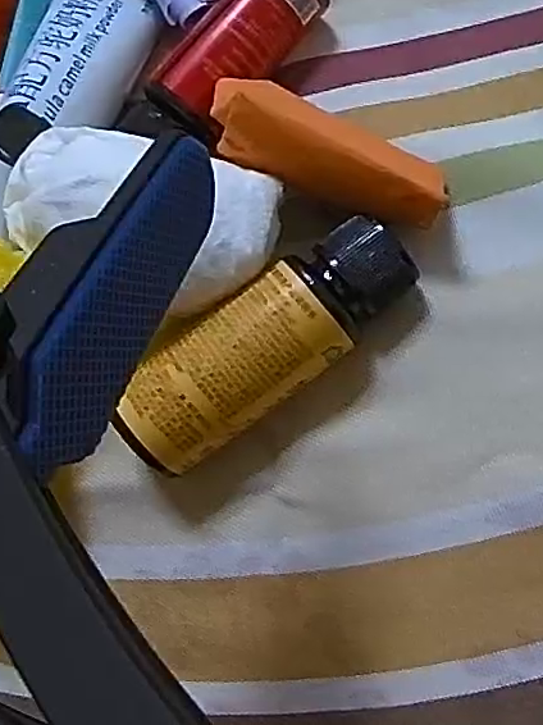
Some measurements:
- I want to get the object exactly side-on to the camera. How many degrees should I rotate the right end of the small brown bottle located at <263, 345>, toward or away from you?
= turn it 1° toward me
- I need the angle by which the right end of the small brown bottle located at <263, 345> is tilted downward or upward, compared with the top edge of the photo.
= 38° up
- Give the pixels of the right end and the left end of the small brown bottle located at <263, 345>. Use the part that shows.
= <394, 238> and <131, 447>
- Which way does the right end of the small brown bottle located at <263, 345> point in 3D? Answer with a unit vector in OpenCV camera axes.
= [0.76, -0.65, 0.01]
